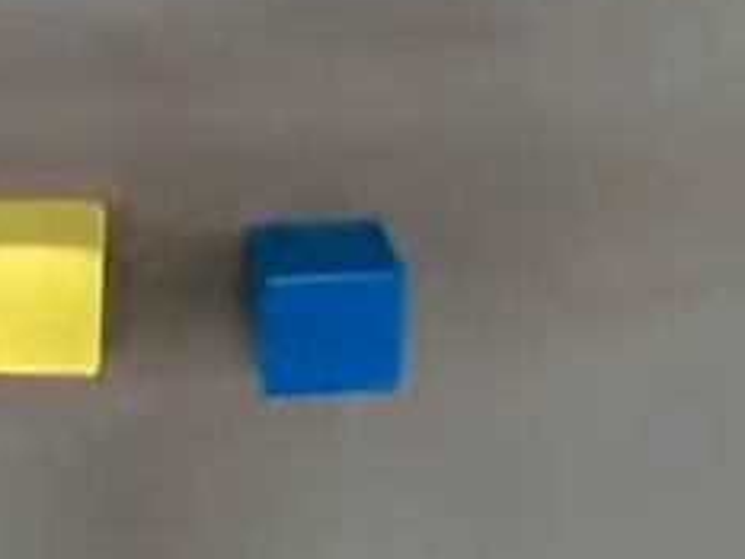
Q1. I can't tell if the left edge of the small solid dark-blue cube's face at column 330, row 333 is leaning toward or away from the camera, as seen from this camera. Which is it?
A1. toward the camera

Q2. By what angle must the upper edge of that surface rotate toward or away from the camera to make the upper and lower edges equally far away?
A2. turn it 26 deg away from the camera

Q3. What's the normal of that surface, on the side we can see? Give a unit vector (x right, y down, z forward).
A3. [0.16, 0.39, -0.91]

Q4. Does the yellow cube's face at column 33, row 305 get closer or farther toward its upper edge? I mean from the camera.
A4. closer

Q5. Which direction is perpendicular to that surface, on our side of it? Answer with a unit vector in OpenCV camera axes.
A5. [0.16, 0.40, -0.90]

